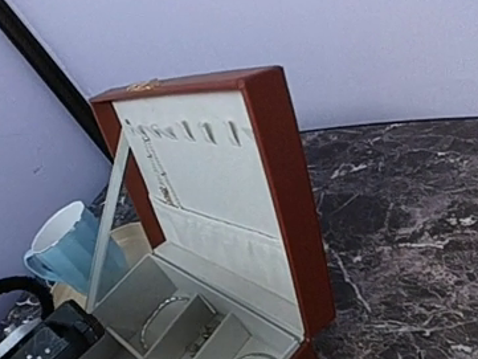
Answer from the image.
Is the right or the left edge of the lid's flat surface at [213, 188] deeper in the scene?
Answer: Left
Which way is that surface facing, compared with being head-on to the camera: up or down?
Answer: Down
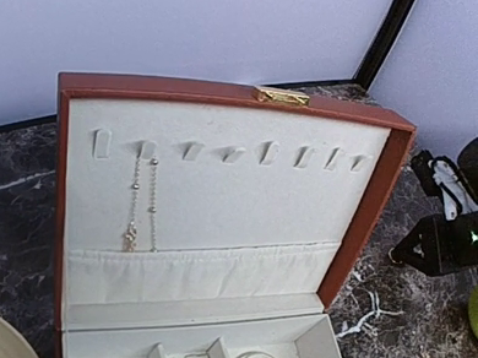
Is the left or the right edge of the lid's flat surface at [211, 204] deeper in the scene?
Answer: Right
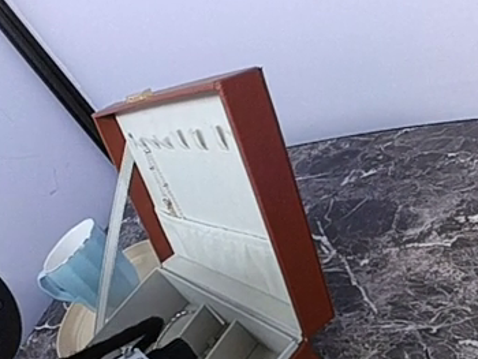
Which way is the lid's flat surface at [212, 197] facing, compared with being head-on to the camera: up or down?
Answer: Down
